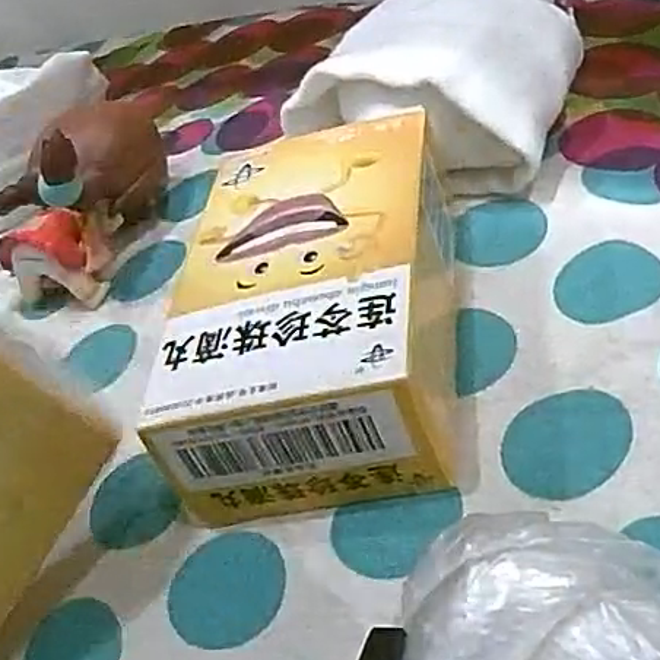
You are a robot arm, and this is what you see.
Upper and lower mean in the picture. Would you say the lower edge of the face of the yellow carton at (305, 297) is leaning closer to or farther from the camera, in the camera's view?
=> Closer to the camera
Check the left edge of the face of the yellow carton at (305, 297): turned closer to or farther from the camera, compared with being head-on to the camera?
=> Farther from the camera
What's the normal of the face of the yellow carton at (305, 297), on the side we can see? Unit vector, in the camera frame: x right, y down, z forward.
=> x=-0.33, y=-0.71, z=-0.63
